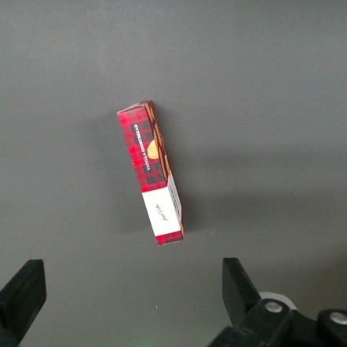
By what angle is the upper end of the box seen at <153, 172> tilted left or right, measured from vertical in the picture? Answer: 16 degrees left
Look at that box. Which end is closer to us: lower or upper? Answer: the upper end
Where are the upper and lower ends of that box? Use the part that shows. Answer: <134, 104> and <173, 241>
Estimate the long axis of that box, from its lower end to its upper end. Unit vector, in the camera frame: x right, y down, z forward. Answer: (-0.25, -0.93, -0.25)
